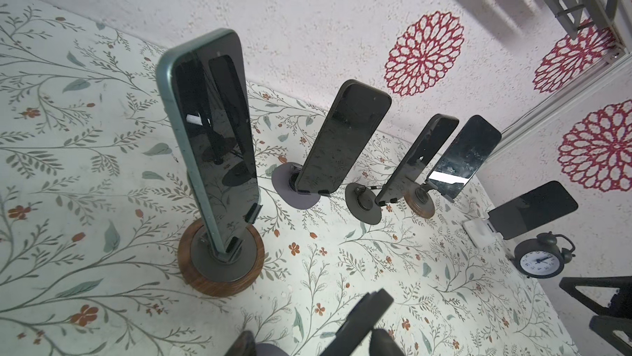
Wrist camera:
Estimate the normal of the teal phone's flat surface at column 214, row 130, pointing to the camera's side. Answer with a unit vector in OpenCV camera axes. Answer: x=0.97, y=0.23, z=-0.13
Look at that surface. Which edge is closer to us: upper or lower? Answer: upper
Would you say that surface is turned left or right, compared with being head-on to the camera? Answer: right
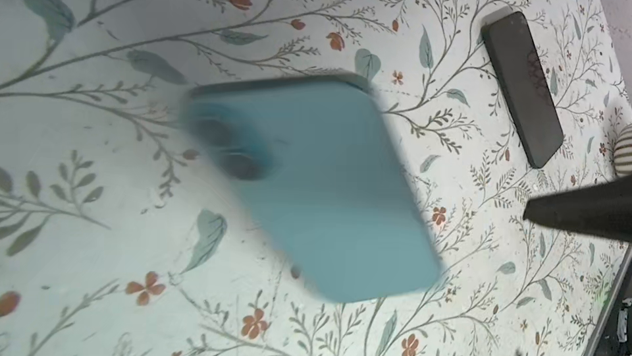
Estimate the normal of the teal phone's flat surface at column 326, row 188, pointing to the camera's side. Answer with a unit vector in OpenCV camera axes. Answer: x=-0.18, y=0.76, z=-0.63
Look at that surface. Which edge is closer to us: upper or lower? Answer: upper
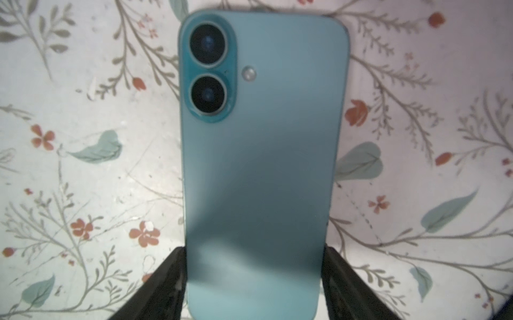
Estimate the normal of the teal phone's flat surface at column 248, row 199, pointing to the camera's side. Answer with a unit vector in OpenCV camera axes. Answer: x=-0.03, y=0.24, z=-0.97
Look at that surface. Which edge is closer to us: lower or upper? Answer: upper
